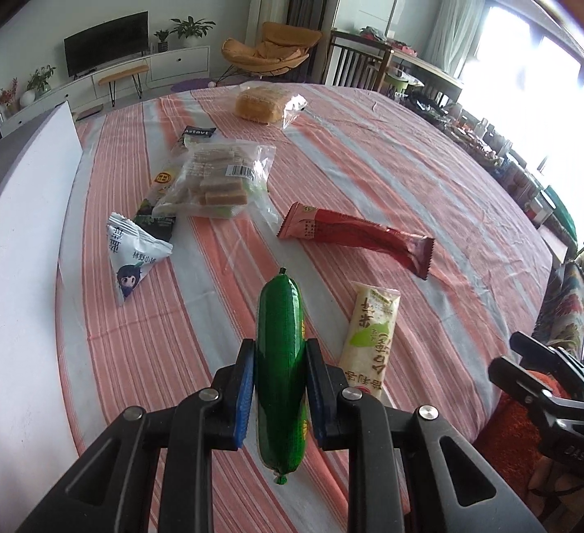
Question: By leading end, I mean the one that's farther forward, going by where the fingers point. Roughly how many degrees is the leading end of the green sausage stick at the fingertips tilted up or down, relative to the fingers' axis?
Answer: Up by 47 degrees

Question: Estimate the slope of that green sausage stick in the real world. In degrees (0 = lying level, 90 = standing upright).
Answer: 3 degrees

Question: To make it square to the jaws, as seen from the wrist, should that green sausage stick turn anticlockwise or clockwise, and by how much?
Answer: Turn it clockwise by 1 degree

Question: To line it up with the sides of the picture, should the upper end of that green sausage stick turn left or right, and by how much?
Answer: Turn it right by 1 degree

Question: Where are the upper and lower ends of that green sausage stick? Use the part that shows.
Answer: column 278, row 268 and column 282, row 484

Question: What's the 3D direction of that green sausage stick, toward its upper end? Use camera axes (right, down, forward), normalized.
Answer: [-0.04, -0.85, 0.52]

